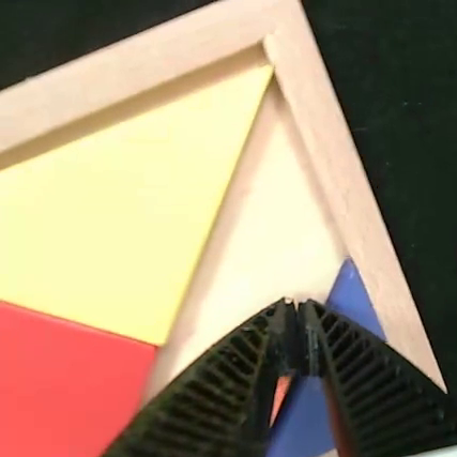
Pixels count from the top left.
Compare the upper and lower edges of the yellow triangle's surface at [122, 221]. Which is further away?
The lower edge
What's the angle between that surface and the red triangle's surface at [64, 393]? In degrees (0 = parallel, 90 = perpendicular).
1 deg
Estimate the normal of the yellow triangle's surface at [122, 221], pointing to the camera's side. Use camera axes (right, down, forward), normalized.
(-0.06, 0.22, -0.97)
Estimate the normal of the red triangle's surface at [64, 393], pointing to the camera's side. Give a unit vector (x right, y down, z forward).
(-0.04, 0.21, -0.98)
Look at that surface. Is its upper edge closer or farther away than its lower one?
Closer
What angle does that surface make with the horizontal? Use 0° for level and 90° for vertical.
1 deg
